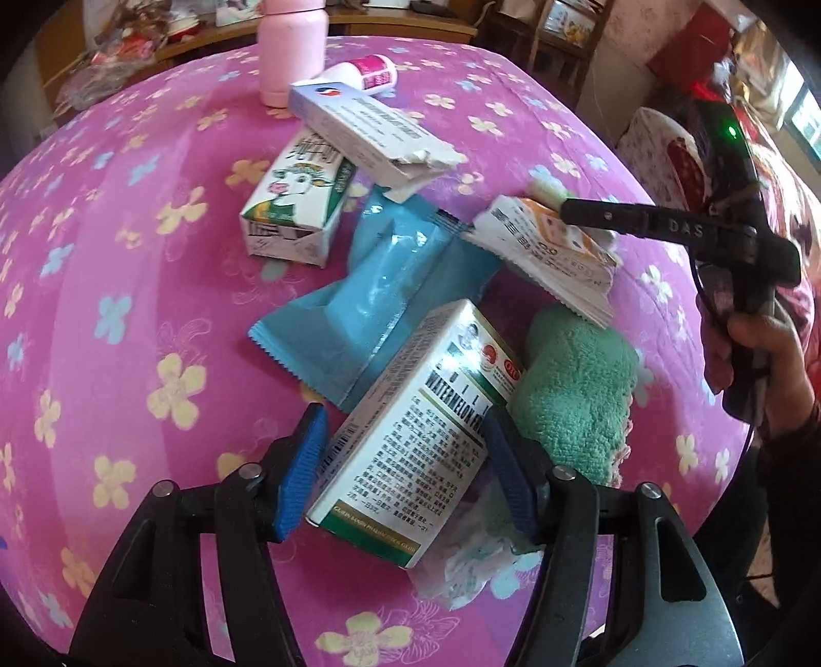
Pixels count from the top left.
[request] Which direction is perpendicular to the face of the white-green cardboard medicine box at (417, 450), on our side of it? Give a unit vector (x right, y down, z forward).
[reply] (0.47, -0.15, -0.87)
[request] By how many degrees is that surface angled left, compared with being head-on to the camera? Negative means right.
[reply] -30
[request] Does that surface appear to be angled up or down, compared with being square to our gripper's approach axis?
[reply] up
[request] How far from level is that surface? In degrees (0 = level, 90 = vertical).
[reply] 22°
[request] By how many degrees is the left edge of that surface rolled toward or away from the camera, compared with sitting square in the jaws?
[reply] 26° toward the camera
